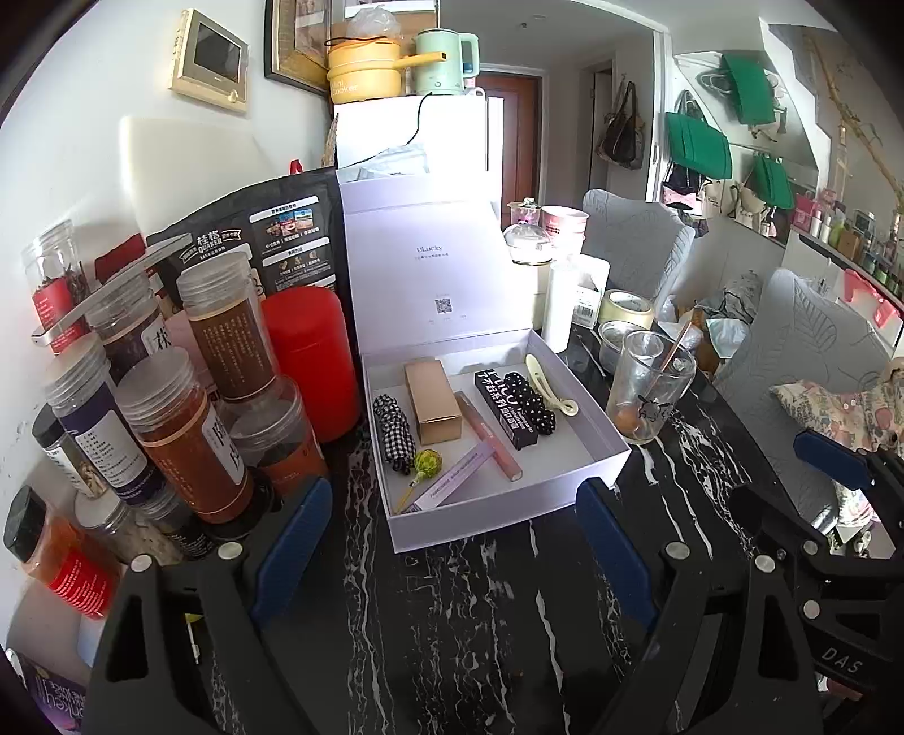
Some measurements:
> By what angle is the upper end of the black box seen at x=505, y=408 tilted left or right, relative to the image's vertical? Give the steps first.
Ends: upper x=480, y=370; lower x=529, y=447
Result: left by 33°
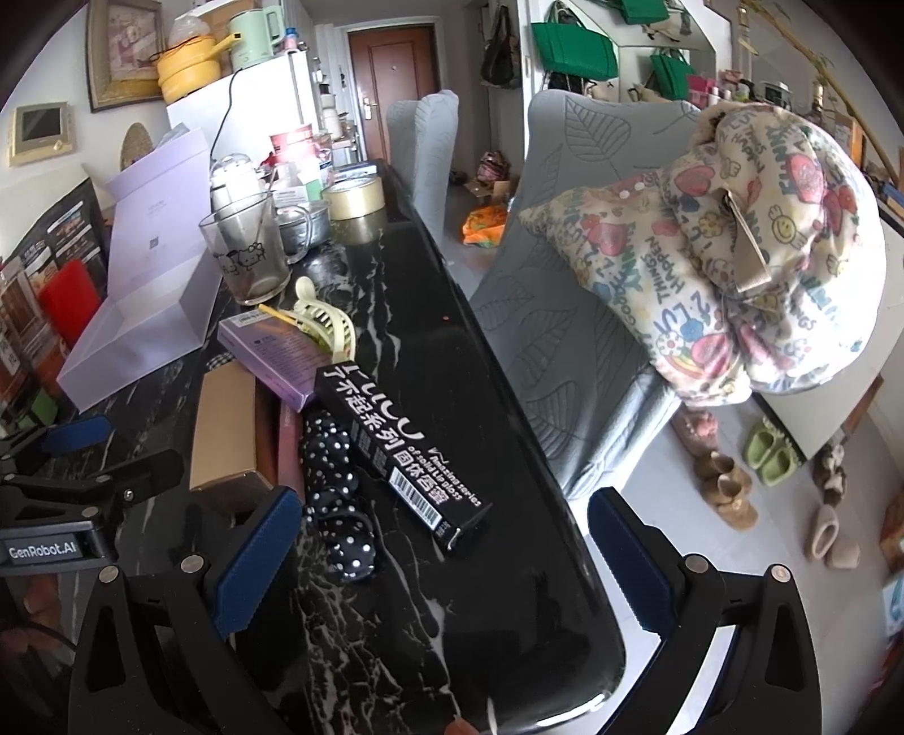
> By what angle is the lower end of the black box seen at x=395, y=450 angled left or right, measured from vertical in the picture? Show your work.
Ends: lower x=469, y=534; upper x=326, y=362
Result: right by 40°
